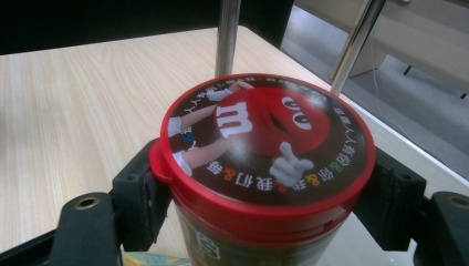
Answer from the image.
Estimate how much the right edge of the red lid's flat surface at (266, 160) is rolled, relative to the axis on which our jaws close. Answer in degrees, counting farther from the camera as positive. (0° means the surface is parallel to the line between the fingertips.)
2

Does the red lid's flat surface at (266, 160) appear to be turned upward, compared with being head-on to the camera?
Yes

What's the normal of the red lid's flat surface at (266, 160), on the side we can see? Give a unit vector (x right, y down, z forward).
(0.05, -0.71, -0.70)

